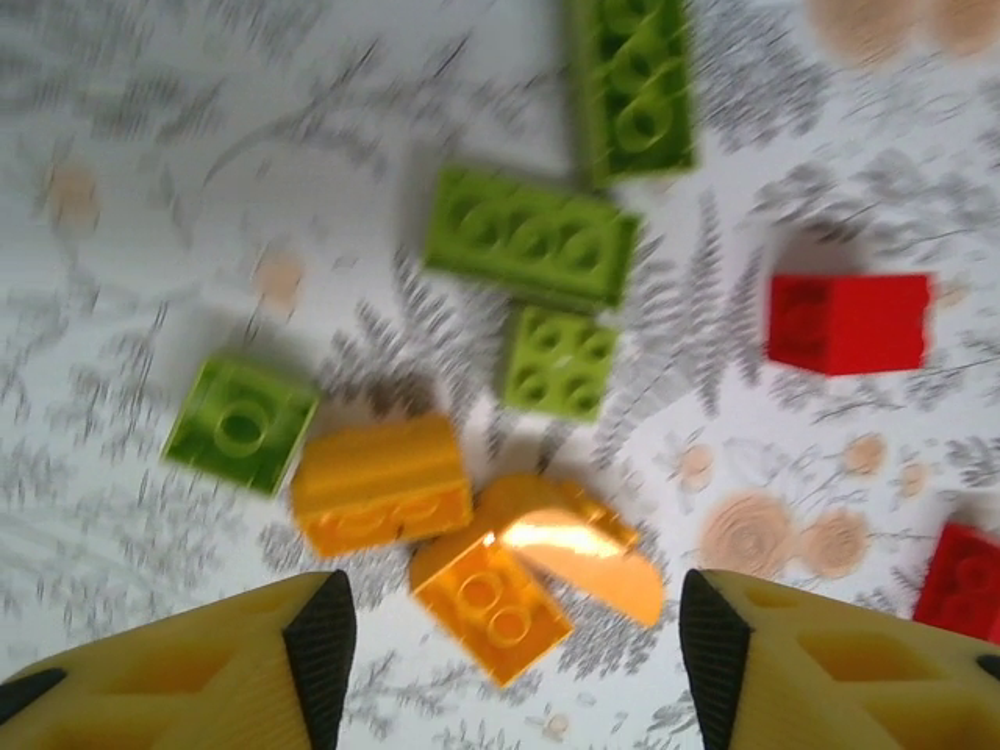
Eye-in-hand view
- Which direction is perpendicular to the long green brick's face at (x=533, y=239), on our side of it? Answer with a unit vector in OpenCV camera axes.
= [0.21, 0.22, -0.95]
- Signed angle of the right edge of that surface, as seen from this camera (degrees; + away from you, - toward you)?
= 15
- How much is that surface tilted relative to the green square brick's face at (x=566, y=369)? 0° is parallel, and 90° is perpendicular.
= 3 deg
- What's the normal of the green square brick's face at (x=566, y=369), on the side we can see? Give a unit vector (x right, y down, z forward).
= [0.19, 0.17, -0.97]
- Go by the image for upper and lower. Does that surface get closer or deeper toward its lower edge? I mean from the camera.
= Deeper
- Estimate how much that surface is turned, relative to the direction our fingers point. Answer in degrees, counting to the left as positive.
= -12
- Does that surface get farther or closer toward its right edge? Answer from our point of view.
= Farther
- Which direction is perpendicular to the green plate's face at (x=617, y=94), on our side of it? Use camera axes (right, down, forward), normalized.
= [0.20, 0.21, -0.96]
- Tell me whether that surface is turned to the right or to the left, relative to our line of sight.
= Right
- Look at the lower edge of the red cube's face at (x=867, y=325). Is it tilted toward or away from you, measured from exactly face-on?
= Away
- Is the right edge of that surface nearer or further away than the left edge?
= Further away
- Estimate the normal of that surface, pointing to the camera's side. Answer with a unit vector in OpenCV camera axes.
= [0.19, 0.17, -0.97]
